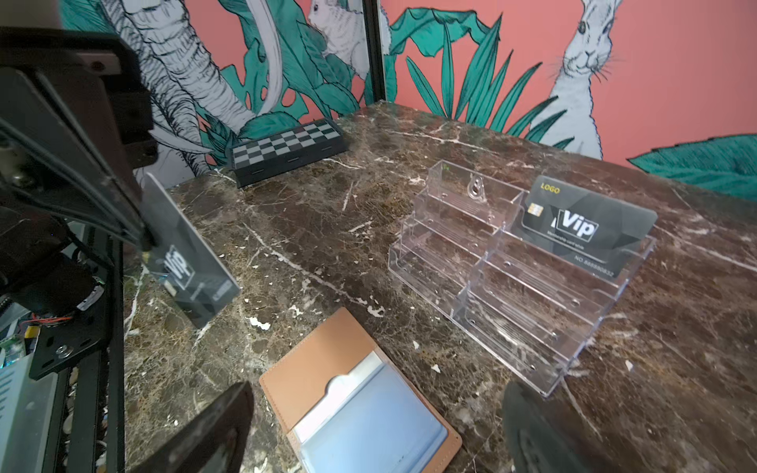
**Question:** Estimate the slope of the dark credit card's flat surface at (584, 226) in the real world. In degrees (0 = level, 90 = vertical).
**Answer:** 52 degrees

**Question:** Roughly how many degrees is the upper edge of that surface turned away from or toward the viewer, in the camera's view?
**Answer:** away by 5 degrees

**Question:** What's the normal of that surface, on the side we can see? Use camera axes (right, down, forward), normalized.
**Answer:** x=-0.67, y=-0.06, z=-0.74

